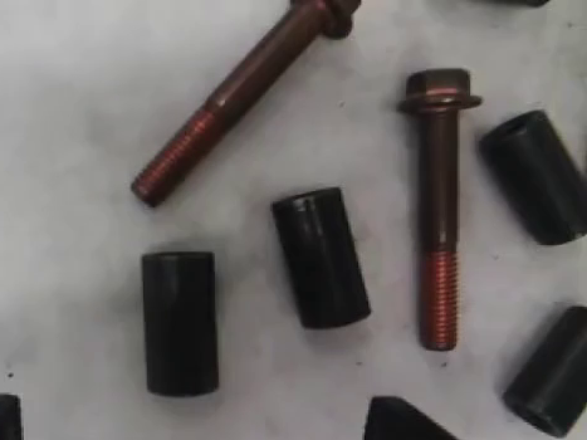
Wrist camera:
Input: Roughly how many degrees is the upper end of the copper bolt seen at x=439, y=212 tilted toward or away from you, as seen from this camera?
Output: 3 deg toward me.
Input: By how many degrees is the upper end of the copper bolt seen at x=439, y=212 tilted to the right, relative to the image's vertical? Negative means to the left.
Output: -1
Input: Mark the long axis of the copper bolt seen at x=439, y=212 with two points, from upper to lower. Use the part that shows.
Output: x=438, y=69 and x=441, y=350
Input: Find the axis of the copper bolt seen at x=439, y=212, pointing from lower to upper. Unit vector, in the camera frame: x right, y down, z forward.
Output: [-0.05, -1.00, -0.05]
